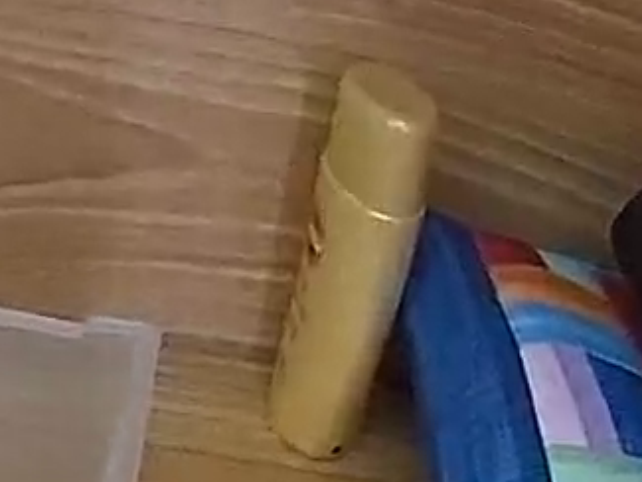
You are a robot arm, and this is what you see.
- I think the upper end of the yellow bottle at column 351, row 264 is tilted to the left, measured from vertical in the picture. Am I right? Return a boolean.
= False
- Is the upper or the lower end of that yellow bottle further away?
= Lower.
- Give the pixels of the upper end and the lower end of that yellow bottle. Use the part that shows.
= column 394, row 69 and column 298, row 457
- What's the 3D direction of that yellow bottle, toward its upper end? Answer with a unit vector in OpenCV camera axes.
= x=0.23, y=-0.87, z=-0.44
